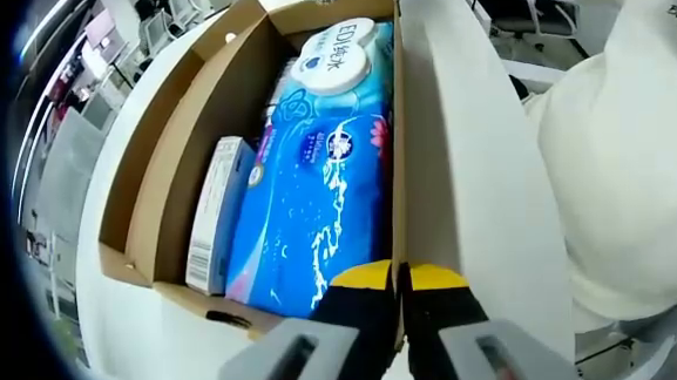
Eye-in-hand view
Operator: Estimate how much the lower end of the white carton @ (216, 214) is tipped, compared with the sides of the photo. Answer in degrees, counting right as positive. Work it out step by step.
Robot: Ends: lower (205, 294); upper (238, 137)
Result: -12
